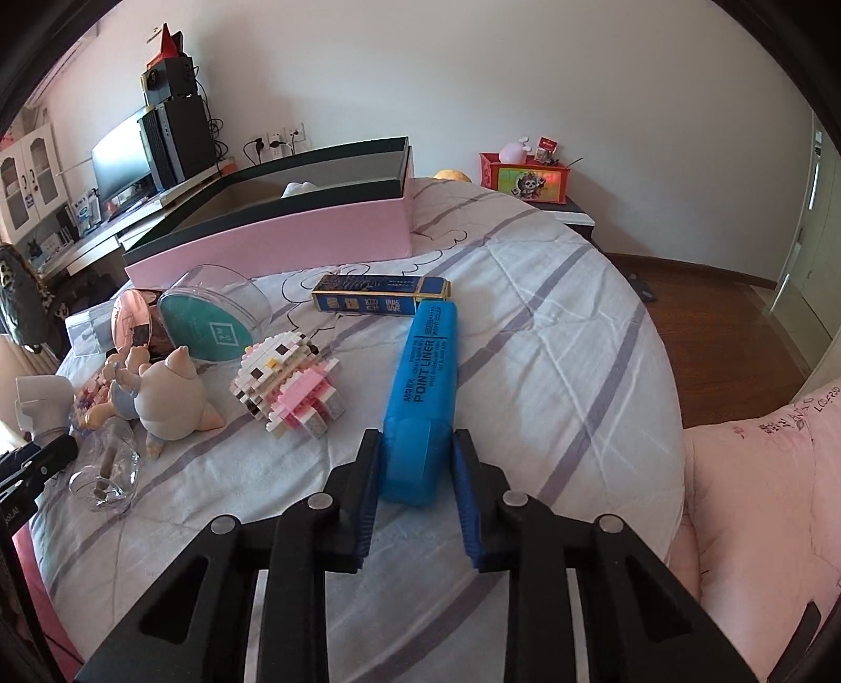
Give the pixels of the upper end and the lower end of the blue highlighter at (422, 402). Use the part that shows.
(434, 299) and (409, 505)
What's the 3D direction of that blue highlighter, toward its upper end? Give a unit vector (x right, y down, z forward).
x=0.10, y=-0.68, z=0.72
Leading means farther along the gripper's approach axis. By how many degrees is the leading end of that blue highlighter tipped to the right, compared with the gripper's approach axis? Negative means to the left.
8
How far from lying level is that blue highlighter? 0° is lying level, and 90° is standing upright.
0 degrees
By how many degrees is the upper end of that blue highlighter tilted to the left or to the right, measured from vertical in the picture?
7 degrees to the right
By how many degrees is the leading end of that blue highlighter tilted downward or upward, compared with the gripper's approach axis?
32 degrees upward
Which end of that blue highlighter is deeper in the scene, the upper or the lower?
the upper end
